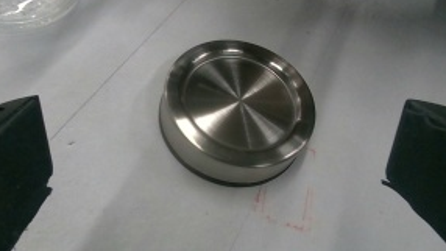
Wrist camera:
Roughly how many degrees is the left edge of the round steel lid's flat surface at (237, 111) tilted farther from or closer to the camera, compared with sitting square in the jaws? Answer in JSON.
{"direction": "closer", "degrees": 10}
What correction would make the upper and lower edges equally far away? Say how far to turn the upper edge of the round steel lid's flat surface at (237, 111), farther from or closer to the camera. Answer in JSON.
{"turn": "closer", "degrees": 35}
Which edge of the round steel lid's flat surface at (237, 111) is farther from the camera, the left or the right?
Right.
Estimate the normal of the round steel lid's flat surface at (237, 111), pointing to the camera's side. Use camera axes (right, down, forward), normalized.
x=0.23, y=-0.51, z=-0.83
